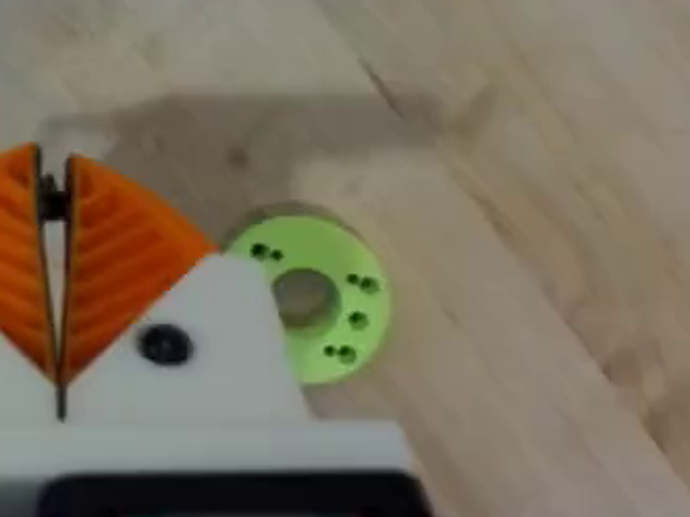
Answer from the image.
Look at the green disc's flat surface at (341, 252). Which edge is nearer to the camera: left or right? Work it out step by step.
Normal (right, down, forward): x=0.23, y=0.17, z=-0.96
Result: Left

